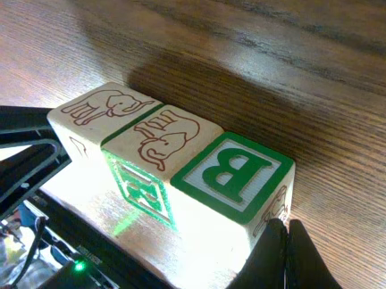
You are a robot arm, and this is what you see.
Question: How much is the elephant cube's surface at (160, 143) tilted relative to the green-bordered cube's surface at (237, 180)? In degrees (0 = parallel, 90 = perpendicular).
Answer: 2 degrees.

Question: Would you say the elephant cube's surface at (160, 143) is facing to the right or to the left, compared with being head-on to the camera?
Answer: Left.

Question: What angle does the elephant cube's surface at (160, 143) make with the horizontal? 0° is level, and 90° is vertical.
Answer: 88 degrees.

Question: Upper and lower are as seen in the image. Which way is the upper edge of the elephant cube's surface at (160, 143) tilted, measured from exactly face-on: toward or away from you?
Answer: Away.

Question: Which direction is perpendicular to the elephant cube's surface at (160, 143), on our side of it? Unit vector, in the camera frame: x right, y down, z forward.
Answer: (-0.16, -0.72, -0.68)

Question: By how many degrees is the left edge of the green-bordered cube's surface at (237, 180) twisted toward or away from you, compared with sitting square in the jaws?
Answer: Toward by 4 degrees.

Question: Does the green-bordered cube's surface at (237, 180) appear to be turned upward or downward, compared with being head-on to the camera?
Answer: Up.

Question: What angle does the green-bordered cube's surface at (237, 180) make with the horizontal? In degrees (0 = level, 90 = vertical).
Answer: 88 degrees.

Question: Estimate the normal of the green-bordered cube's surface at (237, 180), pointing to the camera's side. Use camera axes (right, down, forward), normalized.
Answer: (-0.13, -0.70, -0.70)

